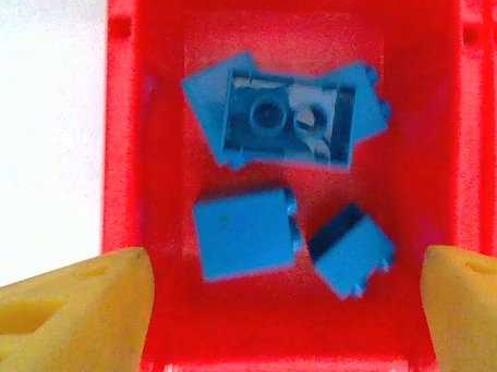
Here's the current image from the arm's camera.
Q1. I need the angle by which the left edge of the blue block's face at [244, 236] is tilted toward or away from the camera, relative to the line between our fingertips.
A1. 4 degrees toward

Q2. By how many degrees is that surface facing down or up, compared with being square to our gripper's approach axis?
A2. 26 degrees up

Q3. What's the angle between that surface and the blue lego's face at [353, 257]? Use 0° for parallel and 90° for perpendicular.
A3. 1 degree

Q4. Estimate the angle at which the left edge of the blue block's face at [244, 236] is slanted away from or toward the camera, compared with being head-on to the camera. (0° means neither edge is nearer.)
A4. 1 degree away

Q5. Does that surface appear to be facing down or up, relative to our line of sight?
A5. Down

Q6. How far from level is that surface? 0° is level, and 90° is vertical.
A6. 1 degree

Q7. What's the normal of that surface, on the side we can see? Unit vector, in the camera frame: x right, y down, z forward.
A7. x=-0.01, y=0.17, z=-0.98

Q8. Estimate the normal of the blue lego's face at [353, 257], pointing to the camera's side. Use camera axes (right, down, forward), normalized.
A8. x=-0.01, y=0.18, z=-0.98

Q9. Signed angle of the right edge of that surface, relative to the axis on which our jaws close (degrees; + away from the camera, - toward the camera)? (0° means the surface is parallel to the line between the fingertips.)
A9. 4

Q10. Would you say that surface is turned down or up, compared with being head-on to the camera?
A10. Down

